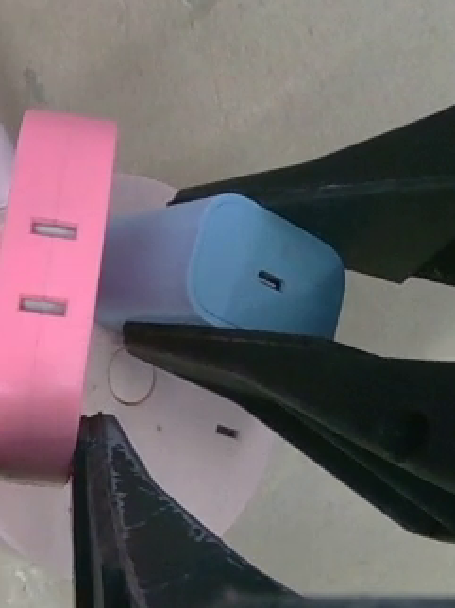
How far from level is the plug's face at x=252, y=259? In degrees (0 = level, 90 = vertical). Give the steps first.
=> Normal (right, down, forward): [0.57, -0.01, -0.82]
Up: [0.36, 0.08, -0.93]
Result: 15 degrees.
